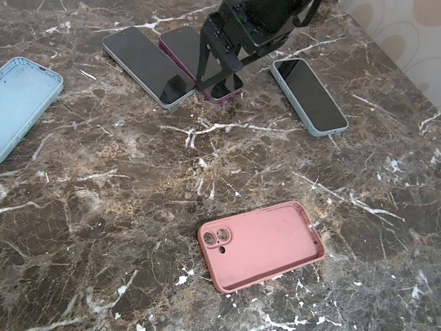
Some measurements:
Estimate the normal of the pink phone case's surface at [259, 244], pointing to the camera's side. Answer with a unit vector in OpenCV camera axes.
x=0.38, y=-0.57, z=-0.73
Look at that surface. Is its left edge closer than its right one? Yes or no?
Yes.
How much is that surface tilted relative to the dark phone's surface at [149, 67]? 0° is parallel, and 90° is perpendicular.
1 deg.
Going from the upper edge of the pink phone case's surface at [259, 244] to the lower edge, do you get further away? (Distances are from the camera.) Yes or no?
No.
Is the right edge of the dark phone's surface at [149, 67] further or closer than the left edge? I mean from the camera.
Further.
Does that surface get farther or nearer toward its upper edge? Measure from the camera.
Farther.
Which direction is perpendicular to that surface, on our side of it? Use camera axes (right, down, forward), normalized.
x=0.37, y=-0.55, z=-0.75
